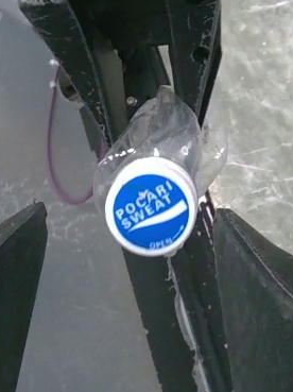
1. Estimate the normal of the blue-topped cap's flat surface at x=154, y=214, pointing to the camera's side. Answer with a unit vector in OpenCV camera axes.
(-0.03, 0.14, -0.99)
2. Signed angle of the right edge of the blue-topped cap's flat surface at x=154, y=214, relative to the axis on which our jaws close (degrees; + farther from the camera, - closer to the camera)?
-1
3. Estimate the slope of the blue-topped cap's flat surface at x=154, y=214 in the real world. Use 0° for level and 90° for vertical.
31 degrees
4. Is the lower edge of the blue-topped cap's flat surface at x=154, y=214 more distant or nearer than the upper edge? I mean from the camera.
More distant
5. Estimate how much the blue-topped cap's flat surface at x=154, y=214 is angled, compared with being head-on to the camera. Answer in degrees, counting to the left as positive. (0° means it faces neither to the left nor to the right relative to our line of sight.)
1
